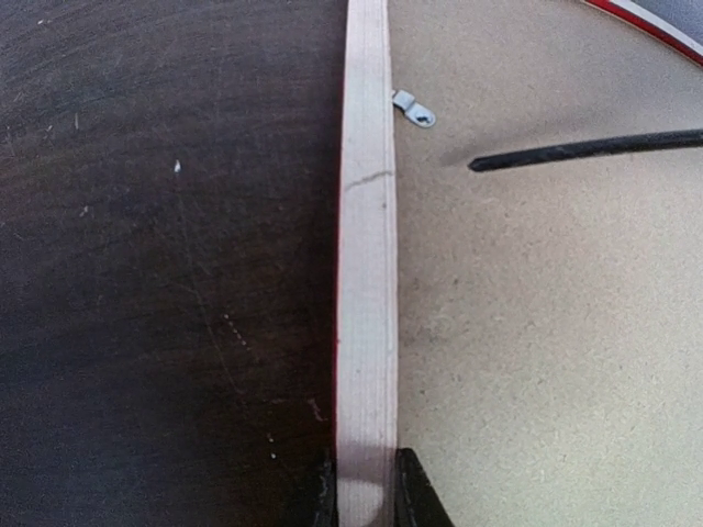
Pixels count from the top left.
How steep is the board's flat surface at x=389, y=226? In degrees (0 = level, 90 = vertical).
3°
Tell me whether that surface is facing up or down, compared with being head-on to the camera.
up
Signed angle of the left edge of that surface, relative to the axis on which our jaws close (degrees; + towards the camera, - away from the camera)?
5
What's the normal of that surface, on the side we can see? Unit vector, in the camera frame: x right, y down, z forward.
x=0.06, y=-0.23, z=-0.97
